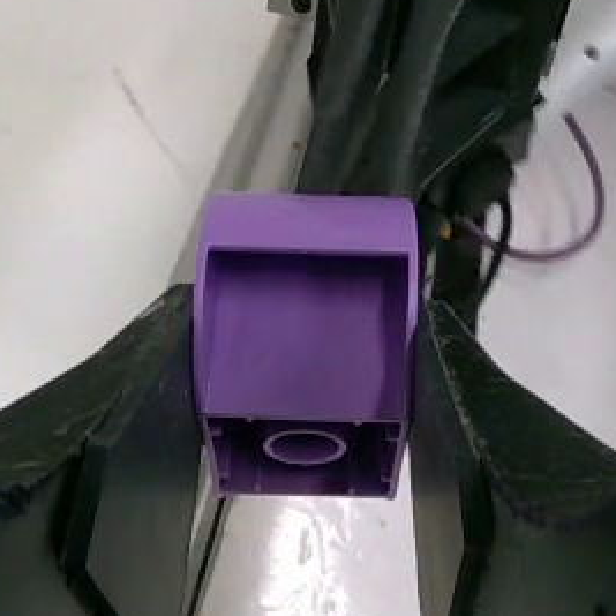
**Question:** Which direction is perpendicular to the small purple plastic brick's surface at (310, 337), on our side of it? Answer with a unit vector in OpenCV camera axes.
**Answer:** x=-0.01, y=-0.12, z=-0.99

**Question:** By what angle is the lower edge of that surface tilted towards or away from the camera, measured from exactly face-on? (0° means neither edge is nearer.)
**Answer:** towards by 5°

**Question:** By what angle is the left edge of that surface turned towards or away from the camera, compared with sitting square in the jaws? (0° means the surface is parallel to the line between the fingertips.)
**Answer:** towards by 2°

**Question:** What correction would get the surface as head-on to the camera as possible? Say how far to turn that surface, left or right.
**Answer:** turn it right by 1°

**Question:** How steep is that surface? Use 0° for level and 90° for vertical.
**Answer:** 36°

